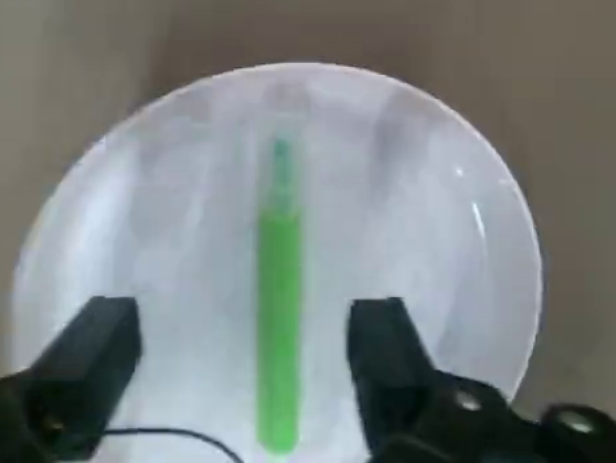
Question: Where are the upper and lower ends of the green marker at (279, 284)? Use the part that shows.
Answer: (280, 137) and (278, 453)

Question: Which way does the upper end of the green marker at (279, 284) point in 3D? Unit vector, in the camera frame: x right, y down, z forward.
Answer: x=0.02, y=-0.94, z=-0.35

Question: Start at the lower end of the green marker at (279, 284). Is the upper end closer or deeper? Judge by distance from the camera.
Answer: closer

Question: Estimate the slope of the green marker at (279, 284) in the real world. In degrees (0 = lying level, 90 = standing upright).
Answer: 0 degrees

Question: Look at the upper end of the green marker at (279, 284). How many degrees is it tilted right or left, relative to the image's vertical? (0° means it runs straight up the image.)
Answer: 0 degrees

